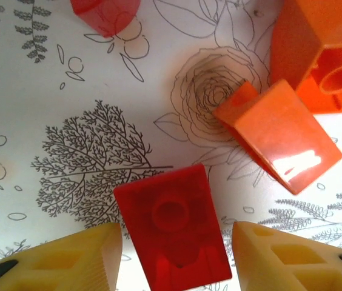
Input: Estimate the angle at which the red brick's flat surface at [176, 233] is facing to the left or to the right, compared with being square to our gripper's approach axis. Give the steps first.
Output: Normal (right, down, forward): (0.02, 0.23, -0.97)
Fingers: (0.01, -0.43, 0.90)
Result: right by 2 deg
